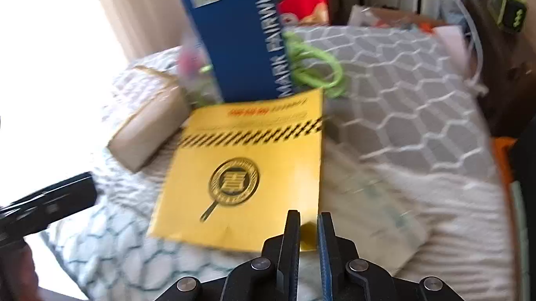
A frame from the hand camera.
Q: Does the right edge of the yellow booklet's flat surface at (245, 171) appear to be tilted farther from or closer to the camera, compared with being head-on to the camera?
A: closer
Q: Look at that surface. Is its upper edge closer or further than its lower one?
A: further
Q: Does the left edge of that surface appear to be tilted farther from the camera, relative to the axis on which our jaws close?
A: yep
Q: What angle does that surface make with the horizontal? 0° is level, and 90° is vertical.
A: 7°
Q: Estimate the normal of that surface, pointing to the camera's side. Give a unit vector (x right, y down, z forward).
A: x=-0.35, y=-0.54, z=-0.76
